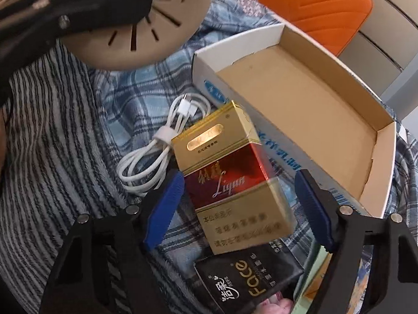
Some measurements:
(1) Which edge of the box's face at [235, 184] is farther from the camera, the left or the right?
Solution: left
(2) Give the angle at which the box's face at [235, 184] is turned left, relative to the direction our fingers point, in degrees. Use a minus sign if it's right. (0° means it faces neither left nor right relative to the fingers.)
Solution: 25
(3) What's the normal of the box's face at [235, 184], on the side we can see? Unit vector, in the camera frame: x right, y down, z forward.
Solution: (-0.51, -0.07, -0.86)
